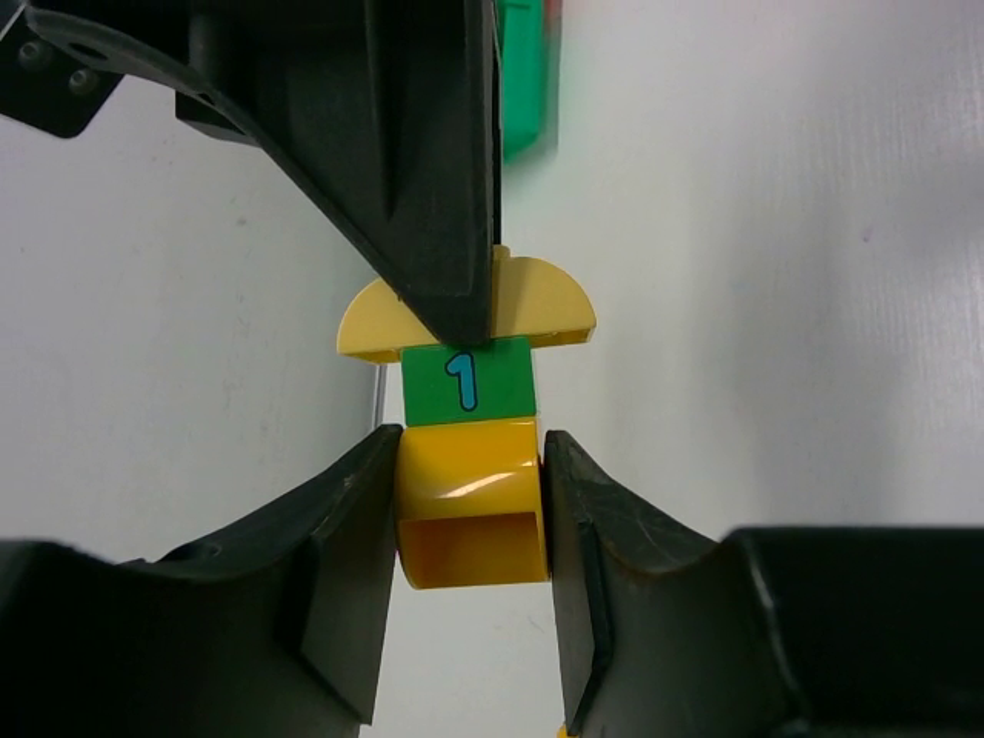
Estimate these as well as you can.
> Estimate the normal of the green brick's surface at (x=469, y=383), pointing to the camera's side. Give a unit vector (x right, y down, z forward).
x=-0.12, y=-0.08, z=-0.99
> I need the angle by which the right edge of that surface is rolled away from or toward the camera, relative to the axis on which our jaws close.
6° toward
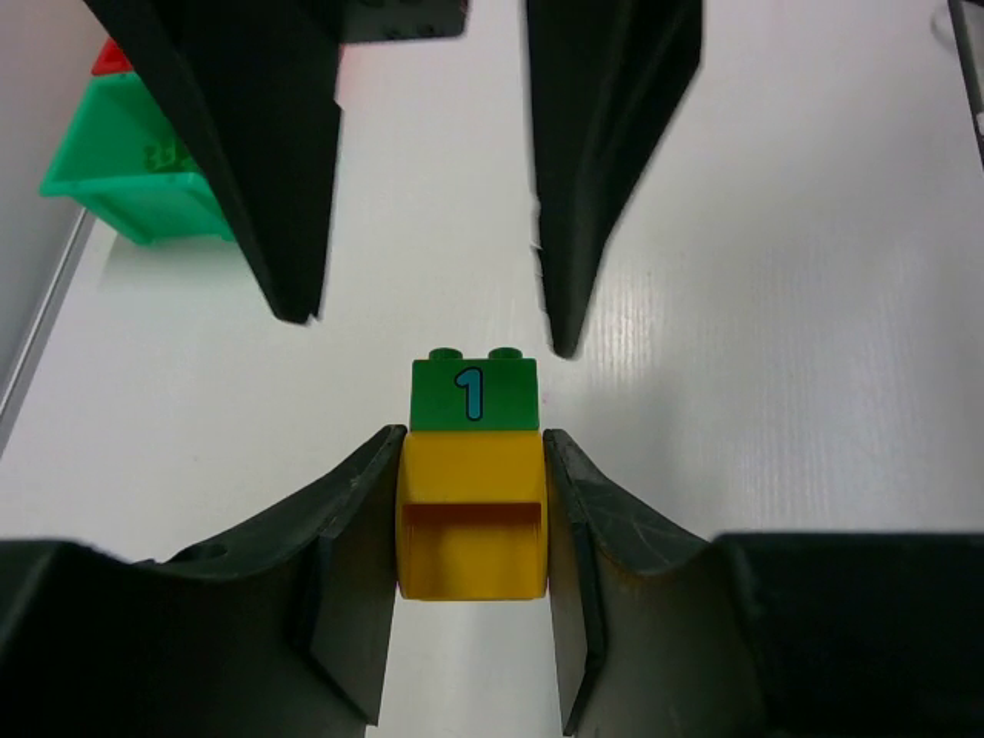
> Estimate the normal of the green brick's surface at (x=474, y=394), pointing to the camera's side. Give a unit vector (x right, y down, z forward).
x=-0.08, y=-0.51, z=-0.85
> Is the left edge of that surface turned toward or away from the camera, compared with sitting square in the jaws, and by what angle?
3° away
